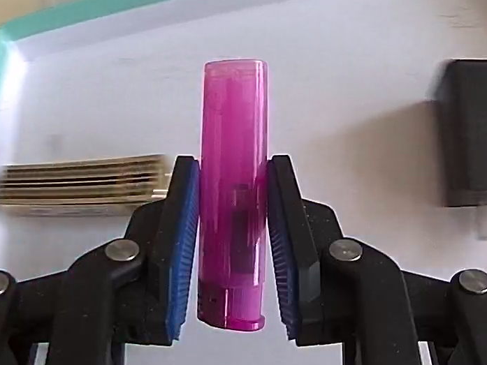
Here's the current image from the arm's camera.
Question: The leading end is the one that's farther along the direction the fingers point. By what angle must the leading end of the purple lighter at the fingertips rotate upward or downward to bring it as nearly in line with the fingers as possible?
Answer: Turn it 56° downward.

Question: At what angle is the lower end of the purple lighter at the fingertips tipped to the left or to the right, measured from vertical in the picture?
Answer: 1° to the left.

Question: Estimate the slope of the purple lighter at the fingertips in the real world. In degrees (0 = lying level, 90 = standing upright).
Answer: 18°.

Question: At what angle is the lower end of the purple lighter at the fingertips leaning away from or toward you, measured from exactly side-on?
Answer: 0°.

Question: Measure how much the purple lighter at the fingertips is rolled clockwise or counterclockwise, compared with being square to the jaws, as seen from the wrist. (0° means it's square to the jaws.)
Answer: 2° clockwise.

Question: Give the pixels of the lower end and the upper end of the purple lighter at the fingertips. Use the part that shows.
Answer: 228,330 and 235,60

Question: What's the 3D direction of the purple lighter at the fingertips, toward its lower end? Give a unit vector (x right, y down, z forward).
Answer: (-0.02, 1.00, -0.04)

